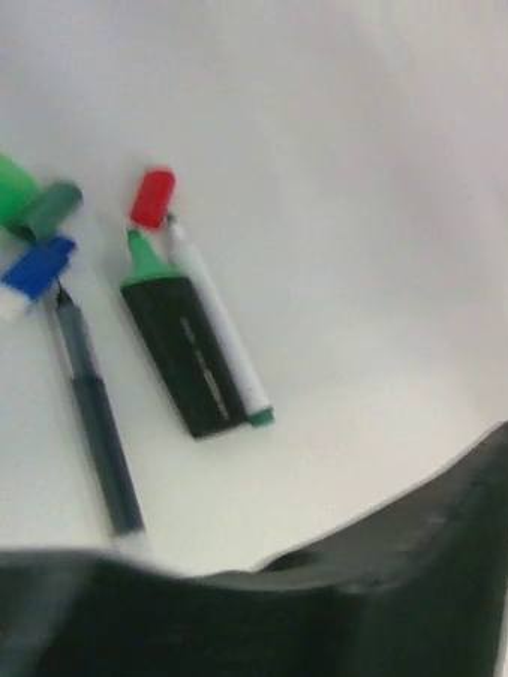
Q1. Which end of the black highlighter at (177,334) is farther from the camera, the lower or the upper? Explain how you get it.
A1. Ends: upper (130,230); lower (220,431)
Axis, lower to upper (right, down, forward): x=-0.35, y=-0.91, z=0.23
Result: The upper end.

